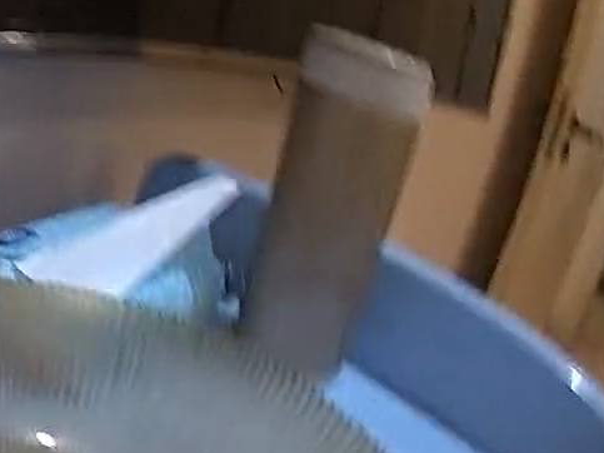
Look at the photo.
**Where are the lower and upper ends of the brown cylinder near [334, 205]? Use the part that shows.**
[280, 368] and [379, 41]

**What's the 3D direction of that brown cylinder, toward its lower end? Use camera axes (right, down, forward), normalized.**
(-0.30, 0.91, 0.30)

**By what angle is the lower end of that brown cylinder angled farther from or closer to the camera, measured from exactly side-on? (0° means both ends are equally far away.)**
16° farther

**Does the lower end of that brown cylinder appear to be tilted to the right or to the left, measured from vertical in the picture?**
left

